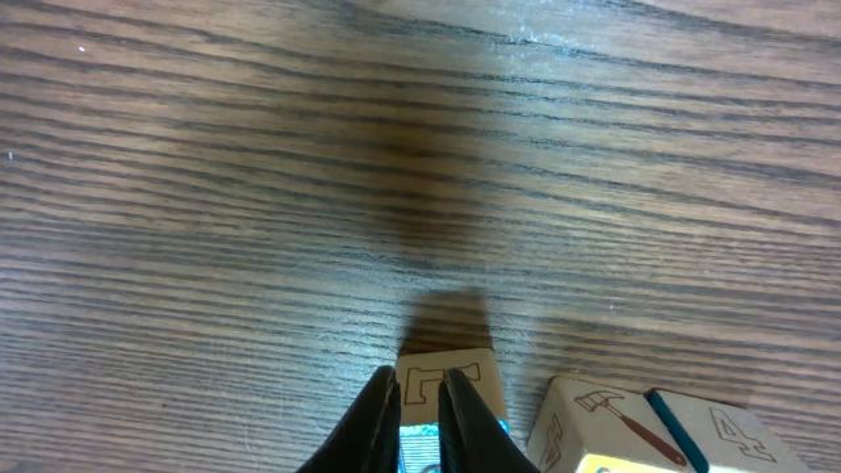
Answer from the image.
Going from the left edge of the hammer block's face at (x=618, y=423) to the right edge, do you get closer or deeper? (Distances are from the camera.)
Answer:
deeper
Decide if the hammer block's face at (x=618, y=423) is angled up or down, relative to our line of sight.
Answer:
up
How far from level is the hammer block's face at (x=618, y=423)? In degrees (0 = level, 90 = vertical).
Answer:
89 deg
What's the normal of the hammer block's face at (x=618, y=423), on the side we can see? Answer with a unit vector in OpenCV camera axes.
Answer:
(0.19, -0.94, -0.28)
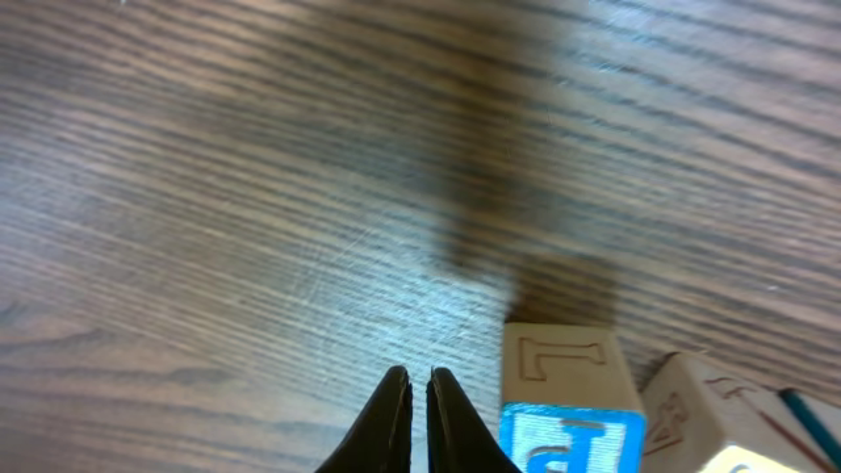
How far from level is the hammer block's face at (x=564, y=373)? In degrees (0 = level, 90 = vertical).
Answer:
90 deg
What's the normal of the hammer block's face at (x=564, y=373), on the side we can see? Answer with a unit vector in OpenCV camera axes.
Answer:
(-0.01, -0.92, -0.39)
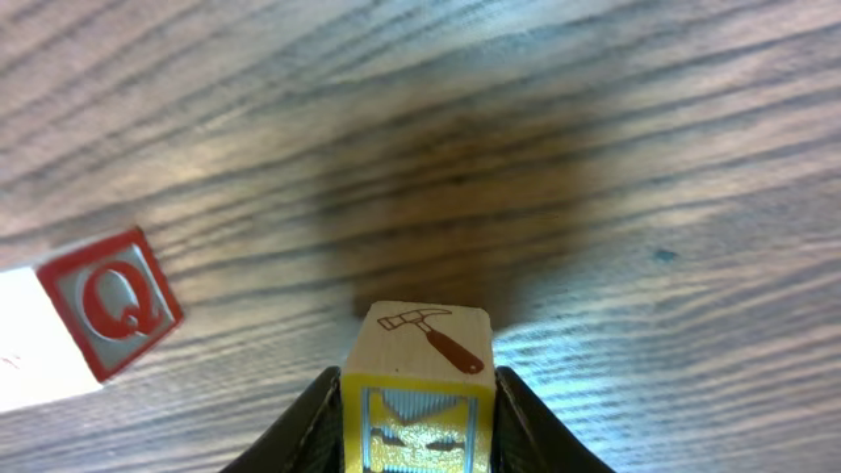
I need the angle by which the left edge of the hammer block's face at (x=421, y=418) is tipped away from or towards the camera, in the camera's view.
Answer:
6 deg away
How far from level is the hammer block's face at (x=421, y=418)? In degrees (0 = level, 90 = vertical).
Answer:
7 deg
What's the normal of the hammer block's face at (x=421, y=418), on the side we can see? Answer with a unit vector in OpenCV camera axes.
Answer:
(-0.08, 0.19, -0.98)
